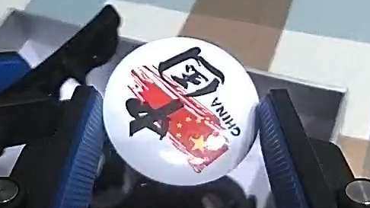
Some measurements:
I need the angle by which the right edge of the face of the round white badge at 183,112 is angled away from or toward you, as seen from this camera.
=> Away from me by 6 degrees.
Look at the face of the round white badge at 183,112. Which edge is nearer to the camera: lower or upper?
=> The lower edge.
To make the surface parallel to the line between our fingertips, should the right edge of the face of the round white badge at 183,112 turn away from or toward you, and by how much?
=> Turn it toward me by 6 degrees.
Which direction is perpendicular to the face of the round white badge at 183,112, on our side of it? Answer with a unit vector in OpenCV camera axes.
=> x=0.11, y=-0.32, z=-0.94
